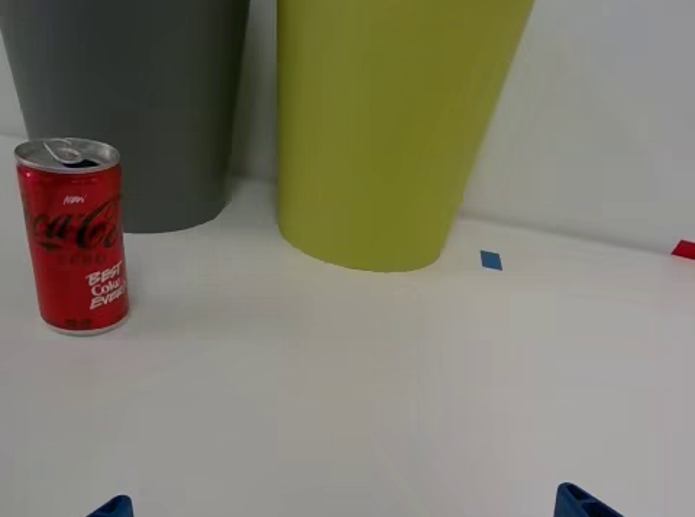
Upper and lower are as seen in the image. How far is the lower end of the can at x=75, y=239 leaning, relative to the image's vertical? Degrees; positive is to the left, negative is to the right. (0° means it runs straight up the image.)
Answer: -6
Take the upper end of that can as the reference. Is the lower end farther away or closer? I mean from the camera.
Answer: farther away
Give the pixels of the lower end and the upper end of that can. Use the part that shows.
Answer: x=85, y=335 and x=65, y=137
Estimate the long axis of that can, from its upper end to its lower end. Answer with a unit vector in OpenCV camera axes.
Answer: [-0.16, 0.90, 0.41]
